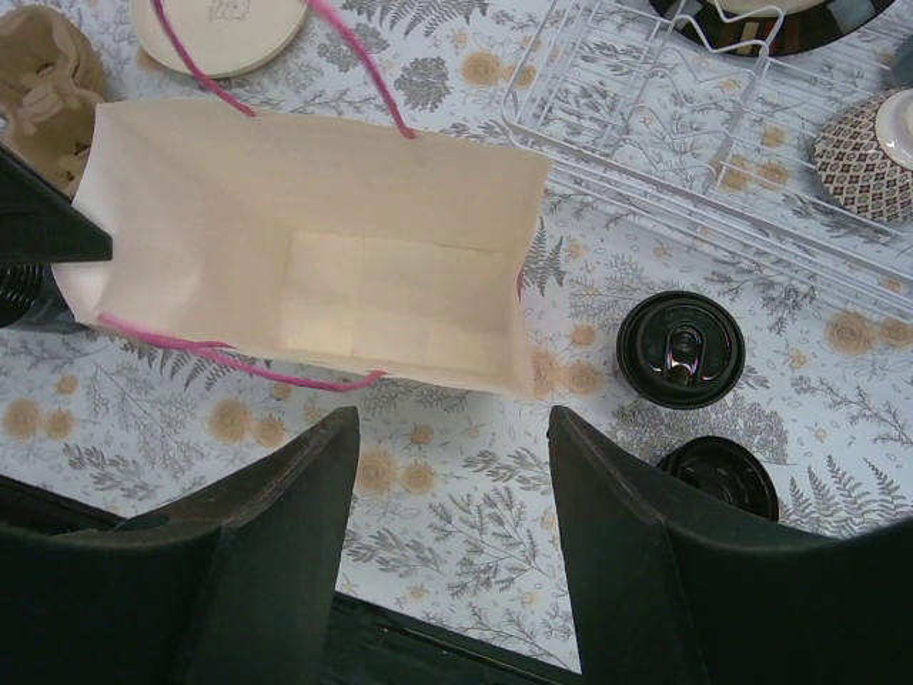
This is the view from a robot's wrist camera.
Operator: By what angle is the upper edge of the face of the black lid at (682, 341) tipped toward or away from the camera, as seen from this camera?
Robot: 13° away
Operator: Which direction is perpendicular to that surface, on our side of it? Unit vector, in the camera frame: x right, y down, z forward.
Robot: x=-0.08, y=-0.21, z=-0.97
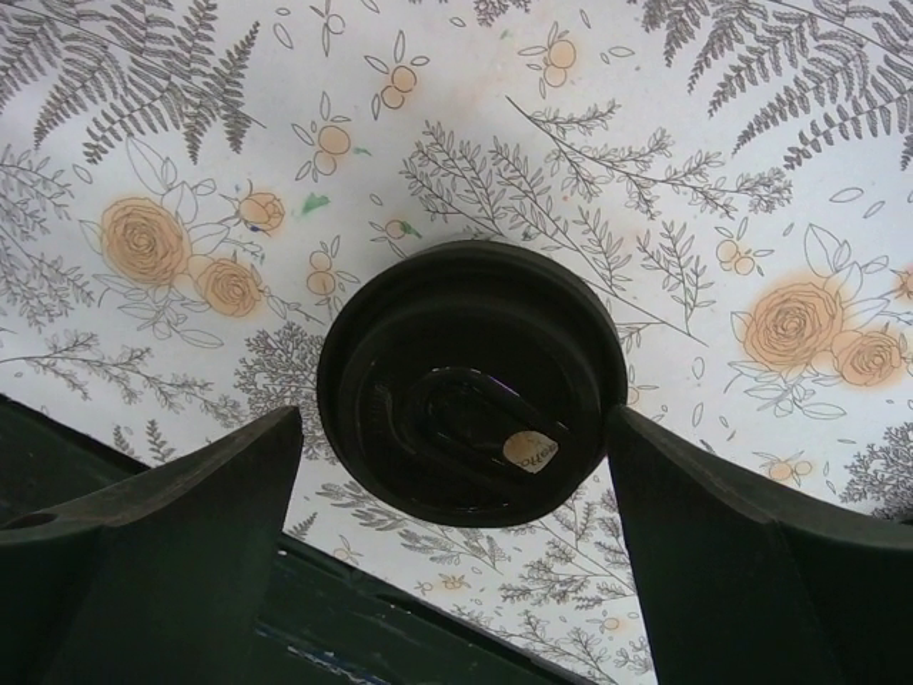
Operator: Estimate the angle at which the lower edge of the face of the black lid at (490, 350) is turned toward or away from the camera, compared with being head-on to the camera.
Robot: 24° away
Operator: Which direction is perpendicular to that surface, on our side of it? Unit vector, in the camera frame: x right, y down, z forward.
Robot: x=-0.08, y=0.39, z=-0.92
